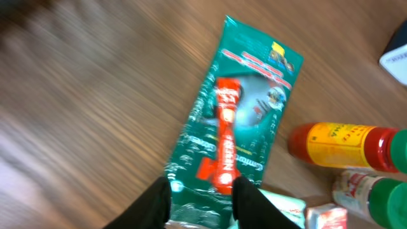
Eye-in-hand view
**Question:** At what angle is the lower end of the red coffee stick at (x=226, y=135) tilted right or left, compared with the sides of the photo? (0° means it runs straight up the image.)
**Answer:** 1° left.

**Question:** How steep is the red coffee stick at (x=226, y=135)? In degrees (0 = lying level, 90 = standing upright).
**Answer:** 1°.

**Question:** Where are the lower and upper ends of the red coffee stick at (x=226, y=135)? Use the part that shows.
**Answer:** (x=225, y=194) and (x=227, y=78)

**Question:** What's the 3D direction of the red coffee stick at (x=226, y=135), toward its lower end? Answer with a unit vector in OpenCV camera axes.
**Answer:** (-0.04, 0.99, -0.11)

